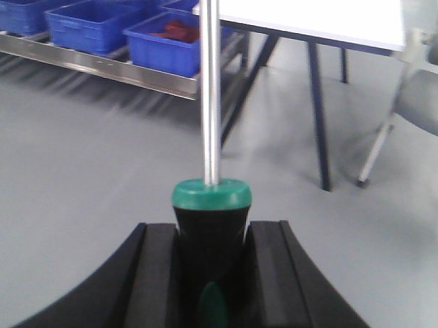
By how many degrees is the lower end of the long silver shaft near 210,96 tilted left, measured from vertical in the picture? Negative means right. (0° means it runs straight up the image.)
-1
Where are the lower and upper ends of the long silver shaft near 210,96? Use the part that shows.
212,184 and 209,0
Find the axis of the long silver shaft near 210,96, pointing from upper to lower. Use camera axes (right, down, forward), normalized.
x=0.01, y=0.99, z=0.12
